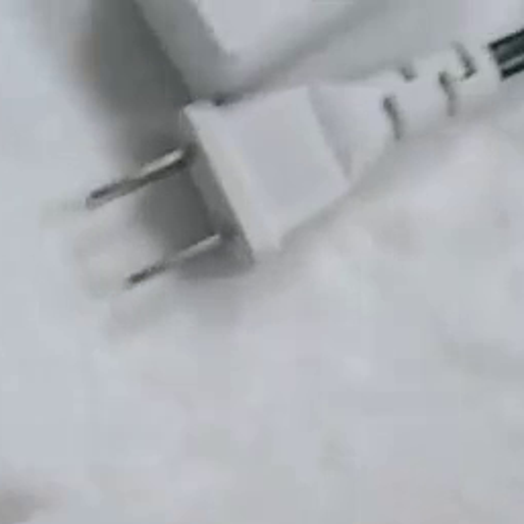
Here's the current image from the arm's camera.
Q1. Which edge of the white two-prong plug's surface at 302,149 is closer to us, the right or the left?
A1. Left.

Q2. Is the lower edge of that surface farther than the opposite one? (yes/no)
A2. No.

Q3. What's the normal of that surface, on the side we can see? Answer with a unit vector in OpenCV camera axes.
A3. [0.35, -0.14, -0.93]

